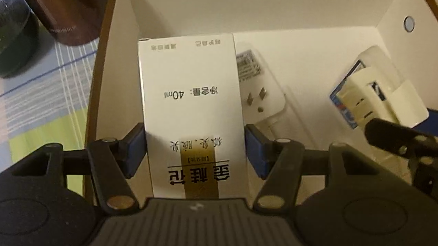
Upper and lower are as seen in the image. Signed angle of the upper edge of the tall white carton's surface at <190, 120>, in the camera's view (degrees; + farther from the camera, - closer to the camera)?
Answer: -1
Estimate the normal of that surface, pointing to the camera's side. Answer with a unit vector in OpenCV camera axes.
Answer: [0.14, 0.03, -0.99]
